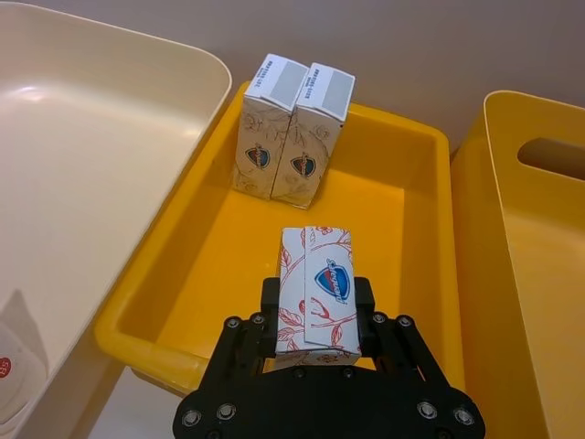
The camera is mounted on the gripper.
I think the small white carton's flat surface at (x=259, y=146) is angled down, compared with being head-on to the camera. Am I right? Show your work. Normal (right, down, forward): (-0.24, 0.74, -0.63)
Result: yes
